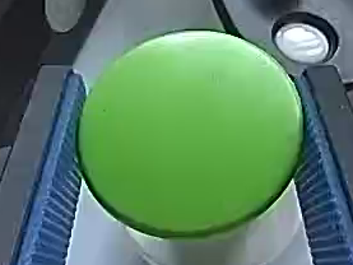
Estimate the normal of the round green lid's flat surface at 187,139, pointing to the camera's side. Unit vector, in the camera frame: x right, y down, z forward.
x=-0.17, y=-0.32, z=-0.93

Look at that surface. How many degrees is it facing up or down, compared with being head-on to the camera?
19 degrees up.

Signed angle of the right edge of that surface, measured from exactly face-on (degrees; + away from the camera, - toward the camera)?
-10

